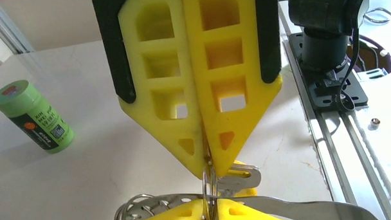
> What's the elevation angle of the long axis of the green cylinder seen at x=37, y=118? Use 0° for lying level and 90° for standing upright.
88 degrees
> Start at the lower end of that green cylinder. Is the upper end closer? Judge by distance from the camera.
yes
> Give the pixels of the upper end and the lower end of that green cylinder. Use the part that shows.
x=6, y=85 and x=64, y=148
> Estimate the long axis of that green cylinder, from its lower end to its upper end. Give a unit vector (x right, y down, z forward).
[-0.22, -0.73, -0.65]
